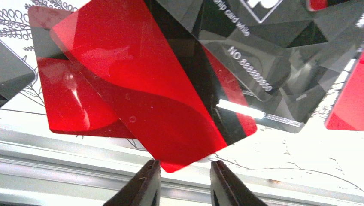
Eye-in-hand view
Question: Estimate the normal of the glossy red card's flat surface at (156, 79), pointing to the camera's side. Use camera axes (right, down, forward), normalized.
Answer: (0.09, 0.44, -0.90)

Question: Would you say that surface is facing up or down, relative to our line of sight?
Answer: Down

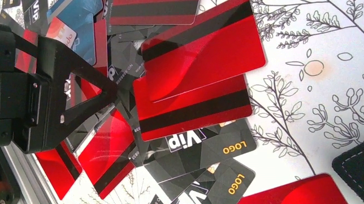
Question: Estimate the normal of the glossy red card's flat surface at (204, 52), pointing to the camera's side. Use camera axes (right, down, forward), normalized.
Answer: (-0.39, -0.14, -0.91)

